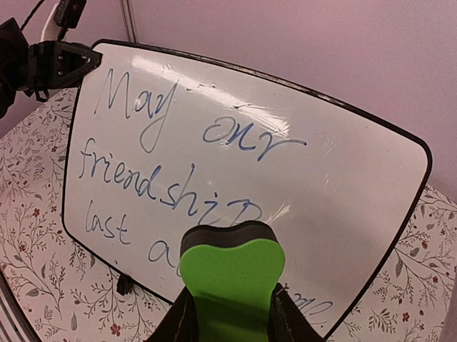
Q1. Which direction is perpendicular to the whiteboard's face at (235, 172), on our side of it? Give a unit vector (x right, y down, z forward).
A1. [-0.28, 0.18, -0.94]

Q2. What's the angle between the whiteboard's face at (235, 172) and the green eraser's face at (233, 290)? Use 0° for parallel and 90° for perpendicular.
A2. 19 degrees

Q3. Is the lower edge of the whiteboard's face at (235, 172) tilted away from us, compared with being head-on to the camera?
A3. yes

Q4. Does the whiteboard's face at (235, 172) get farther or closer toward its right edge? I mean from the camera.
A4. closer

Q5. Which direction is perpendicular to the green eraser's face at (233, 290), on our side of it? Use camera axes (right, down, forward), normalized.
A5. [0.05, 0.12, -0.99]

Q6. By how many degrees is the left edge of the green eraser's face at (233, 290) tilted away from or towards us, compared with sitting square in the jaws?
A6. towards by 3 degrees

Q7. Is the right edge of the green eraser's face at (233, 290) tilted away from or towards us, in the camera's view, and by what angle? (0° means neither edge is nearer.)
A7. away by 5 degrees

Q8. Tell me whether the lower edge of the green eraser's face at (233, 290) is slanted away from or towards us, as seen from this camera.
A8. away

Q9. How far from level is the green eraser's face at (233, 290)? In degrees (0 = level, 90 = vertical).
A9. 42 degrees

